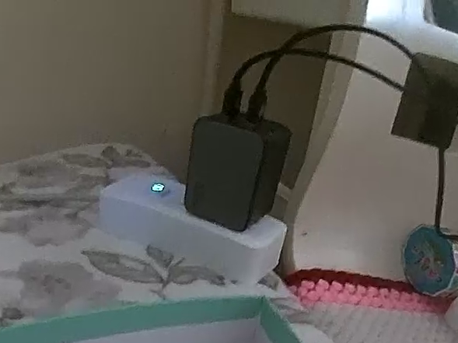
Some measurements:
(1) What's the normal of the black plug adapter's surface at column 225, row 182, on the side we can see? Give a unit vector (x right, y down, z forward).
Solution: x=-0.42, y=0.28, z=-0.86
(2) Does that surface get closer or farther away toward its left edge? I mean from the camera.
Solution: farther away
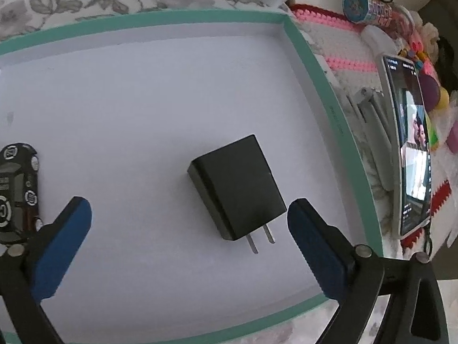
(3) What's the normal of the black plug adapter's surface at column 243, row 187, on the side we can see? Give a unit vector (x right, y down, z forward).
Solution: x=0.26, y=-0.18, z=-0.95
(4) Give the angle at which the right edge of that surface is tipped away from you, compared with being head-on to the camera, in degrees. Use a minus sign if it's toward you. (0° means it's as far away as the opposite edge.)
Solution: 19
